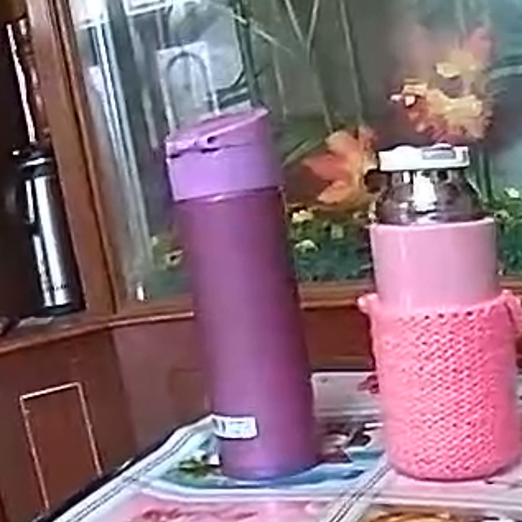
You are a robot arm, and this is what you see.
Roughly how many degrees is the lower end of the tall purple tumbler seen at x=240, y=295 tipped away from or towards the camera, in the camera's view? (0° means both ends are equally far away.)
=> 7° away from the camera
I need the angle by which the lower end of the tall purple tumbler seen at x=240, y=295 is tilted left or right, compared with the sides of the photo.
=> 10° right
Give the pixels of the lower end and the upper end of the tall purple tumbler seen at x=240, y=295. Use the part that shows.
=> x=271, y=479 and x=208, y=114
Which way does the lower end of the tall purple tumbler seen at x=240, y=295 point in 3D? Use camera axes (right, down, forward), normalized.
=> [0.15, 0.98, 0.08]
